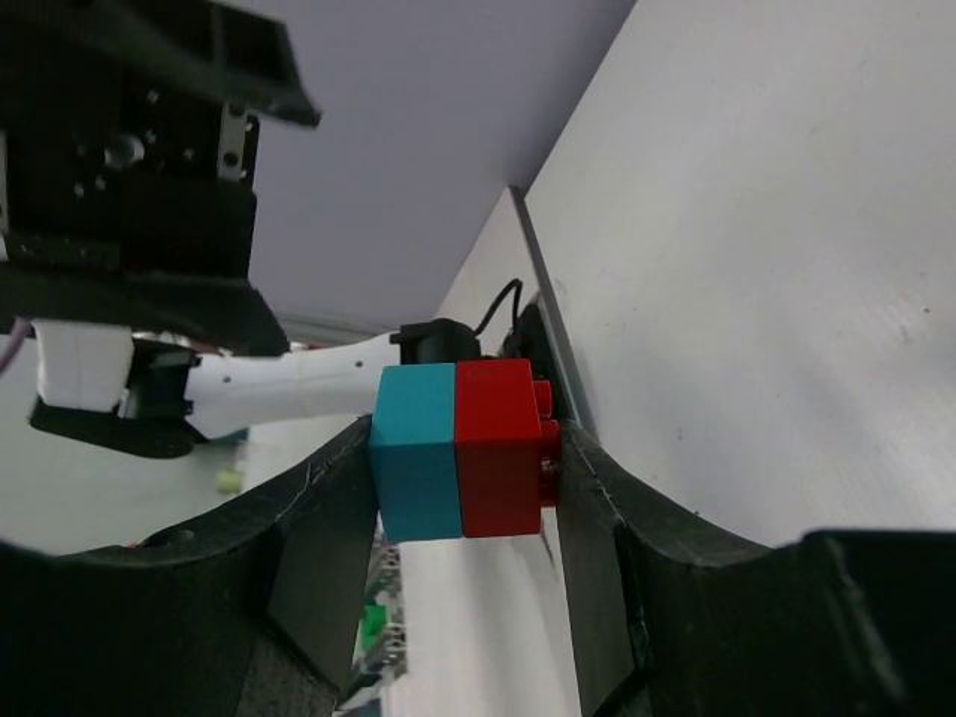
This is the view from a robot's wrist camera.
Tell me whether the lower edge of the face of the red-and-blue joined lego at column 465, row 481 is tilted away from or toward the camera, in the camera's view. Away
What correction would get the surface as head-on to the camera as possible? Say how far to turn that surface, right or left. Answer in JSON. {"turn": "right", "degrees": 1}
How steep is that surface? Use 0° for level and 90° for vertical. 75°
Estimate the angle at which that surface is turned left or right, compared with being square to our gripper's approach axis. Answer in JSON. {"direction": "right", "degrees": 2}
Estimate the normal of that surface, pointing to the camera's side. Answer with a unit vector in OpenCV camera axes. x=0.01, y=0.51, z=-0.86
